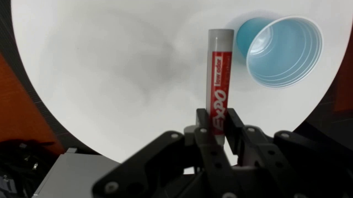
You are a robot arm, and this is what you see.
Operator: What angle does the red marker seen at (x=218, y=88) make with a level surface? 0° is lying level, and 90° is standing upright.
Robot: 13 degrees.
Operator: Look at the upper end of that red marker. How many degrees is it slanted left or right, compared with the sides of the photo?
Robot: 2 degrees right.
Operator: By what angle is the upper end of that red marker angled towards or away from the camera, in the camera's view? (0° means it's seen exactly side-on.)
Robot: 16 degrees towards.
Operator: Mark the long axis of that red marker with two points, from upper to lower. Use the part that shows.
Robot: (x=221, y=29) and (x=216, y=145)
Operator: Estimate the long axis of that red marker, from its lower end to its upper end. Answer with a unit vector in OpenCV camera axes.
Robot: [-0.02, -0.95, -0.30]
